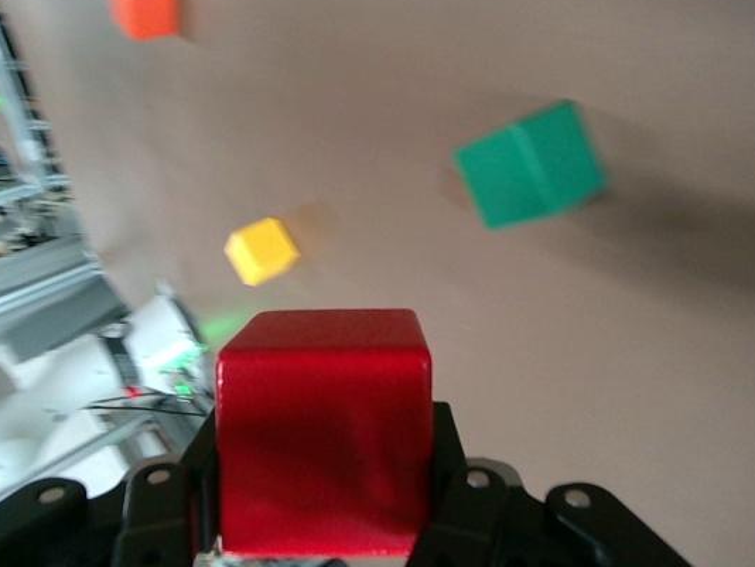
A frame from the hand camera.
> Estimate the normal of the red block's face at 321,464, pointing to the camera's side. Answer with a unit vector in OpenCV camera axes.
x=0.03, y=0.09, z=-1.00
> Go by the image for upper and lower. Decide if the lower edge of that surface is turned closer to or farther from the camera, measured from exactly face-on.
Farther from the camera.
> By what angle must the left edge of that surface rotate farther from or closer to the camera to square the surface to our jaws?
Turn it farther from the camera by 1°.
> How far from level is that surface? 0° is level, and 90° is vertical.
57°.
